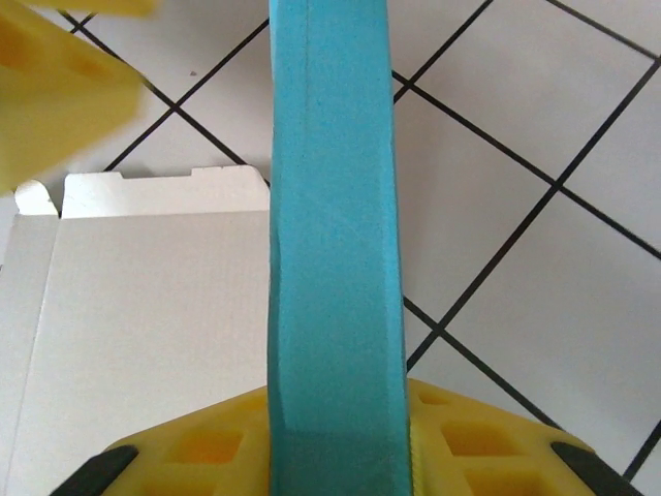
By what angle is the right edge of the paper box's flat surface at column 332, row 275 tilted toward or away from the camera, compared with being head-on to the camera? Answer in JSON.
{"direction": "away", "degrees": 2}

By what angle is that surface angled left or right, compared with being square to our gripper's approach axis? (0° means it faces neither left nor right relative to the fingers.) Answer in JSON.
{"direction": "right", "degrees": 3}

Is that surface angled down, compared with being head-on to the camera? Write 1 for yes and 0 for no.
0

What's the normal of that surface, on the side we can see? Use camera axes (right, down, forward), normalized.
x=0.02, y=-0.29, z=-0.96

